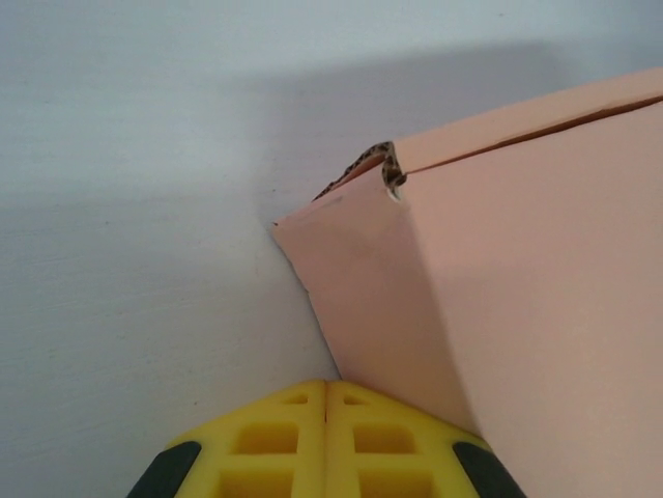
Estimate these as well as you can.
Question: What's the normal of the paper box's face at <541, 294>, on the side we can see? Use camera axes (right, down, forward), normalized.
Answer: [0.29, -0.06, -0.95]

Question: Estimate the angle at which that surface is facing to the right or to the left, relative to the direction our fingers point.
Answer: 20° right.

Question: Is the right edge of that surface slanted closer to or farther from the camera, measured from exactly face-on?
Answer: Farther.

